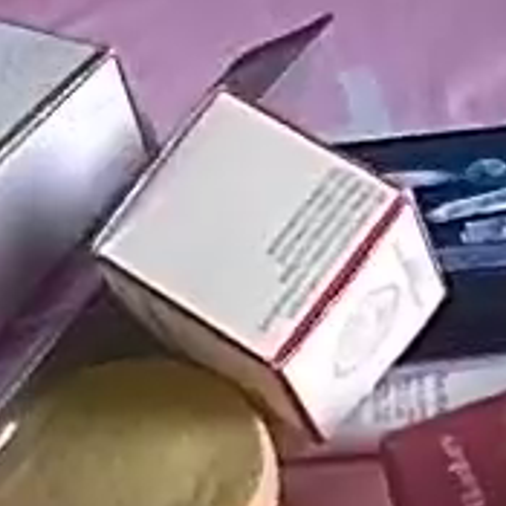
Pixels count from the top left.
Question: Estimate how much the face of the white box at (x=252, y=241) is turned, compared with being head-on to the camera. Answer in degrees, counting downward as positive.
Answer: -25

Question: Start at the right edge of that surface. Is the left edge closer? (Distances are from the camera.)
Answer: no

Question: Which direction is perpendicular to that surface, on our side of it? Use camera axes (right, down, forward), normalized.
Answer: x=-0.23, y=-0.41, z=-0.88

